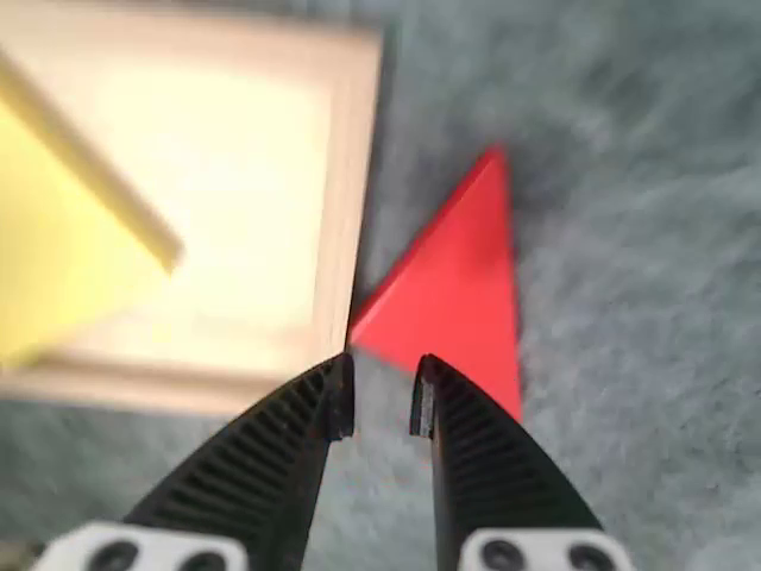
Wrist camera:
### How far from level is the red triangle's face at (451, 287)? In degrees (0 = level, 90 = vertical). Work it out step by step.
Normal (right, down, forward): (-0.03, 0.55, -0.83)
Up: (-0.03, 0.54, -0.84)
Result: 1 degree

